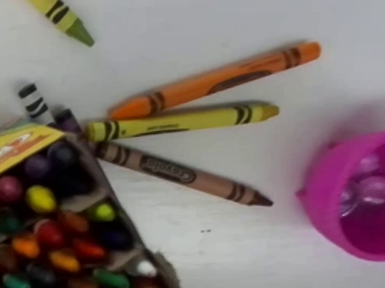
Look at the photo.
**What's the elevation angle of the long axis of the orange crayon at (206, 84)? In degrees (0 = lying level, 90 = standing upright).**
0°

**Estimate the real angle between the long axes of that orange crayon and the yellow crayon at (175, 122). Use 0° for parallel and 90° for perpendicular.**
11°

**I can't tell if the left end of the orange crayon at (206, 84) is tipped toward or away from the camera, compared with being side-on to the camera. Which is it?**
Toward the camera

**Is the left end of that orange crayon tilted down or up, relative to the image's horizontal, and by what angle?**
18° down

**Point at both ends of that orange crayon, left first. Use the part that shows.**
(110, 116) and (320, 47)

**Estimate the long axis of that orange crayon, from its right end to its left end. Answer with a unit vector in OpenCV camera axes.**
(-0.89, 0.26, -0.38)

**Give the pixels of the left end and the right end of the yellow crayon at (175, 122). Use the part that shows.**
(85, 134) and (278, 109)

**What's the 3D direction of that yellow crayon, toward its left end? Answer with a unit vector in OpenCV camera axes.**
(-0.90, 0.07, -0.43)

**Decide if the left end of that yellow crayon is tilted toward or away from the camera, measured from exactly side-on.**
Toward the camera

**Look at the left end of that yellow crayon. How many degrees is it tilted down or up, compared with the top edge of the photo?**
7° down

